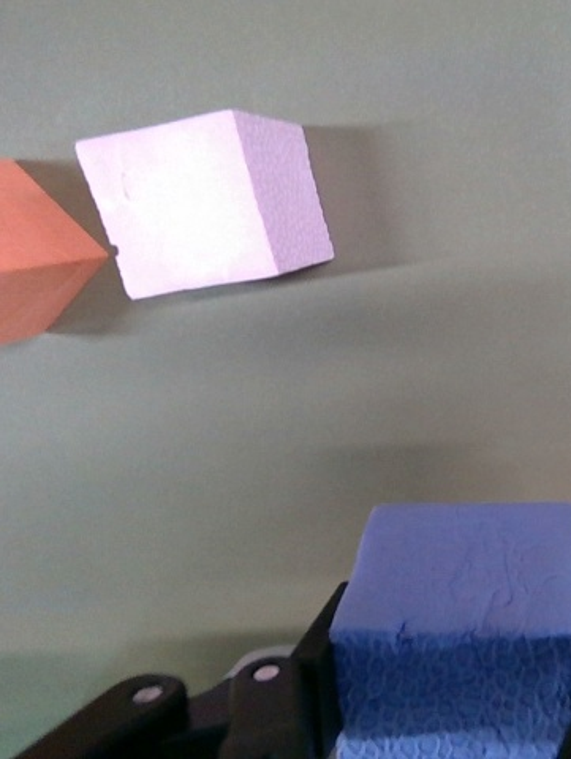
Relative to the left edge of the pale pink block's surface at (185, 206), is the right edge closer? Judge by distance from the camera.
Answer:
Yes
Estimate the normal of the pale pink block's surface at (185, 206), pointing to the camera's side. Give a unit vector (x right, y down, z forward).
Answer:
[-0.42, 0.29, -0.86]
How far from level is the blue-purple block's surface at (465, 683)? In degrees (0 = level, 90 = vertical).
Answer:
15 degrees
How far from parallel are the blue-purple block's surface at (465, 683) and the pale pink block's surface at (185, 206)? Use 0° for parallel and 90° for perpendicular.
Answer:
15 degrees
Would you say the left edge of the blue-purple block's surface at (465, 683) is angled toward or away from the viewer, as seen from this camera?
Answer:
Away
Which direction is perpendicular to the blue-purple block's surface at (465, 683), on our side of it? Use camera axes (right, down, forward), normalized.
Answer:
[-0.41, 0.03, -0.91]
